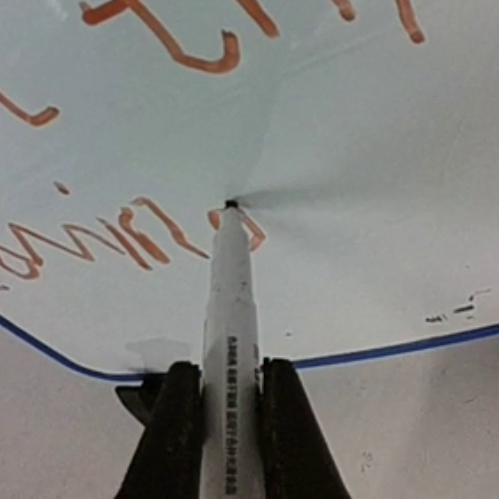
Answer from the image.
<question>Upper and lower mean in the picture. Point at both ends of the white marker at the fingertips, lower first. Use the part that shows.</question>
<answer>x=229, y=498 and x=233, y=202</answer>
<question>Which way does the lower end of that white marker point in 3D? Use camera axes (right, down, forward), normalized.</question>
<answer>x=0.02, y=0.53, z=-0.85</answer>
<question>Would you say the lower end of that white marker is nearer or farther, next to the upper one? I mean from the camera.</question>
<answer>Nearer.</answer>
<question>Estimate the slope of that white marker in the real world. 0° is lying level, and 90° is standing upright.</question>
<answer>33 deg.</answer>
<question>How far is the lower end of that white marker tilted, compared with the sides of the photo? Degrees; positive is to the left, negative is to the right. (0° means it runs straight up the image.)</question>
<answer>1</answer>
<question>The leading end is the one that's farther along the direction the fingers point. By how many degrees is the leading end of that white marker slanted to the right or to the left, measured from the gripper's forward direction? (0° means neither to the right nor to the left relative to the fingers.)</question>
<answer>0 deg.</answer>
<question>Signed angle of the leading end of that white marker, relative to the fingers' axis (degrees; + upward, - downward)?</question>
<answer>-11</answer>
